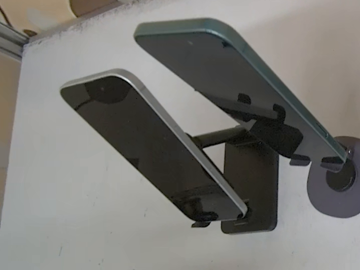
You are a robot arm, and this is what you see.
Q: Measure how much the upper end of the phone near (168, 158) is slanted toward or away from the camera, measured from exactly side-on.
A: 19 deg toward the camera
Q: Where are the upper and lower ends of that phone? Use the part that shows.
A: (82, 73) and (234, 225)
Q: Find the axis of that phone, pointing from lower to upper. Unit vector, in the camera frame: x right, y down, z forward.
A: x=-0.61, y=-0.74, z=-0.28
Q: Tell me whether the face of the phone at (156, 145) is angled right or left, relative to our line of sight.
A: left
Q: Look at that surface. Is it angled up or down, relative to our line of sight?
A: down
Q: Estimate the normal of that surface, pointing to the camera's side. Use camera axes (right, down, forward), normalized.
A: x=-0.49, y=0.63, z=-0.60
